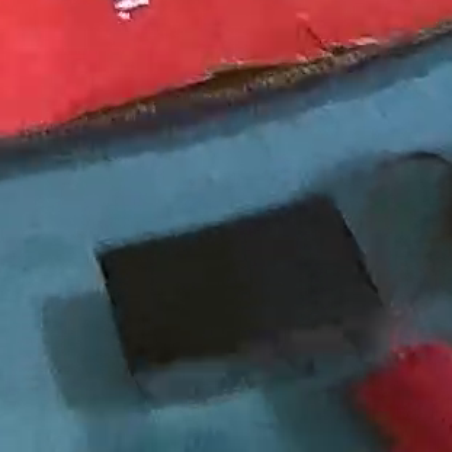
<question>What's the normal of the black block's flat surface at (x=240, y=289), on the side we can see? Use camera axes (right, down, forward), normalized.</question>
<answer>(-0.06, -0.34, -0.94)</answer>
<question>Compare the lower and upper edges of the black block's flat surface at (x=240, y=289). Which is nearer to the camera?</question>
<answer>Lower.</answer>
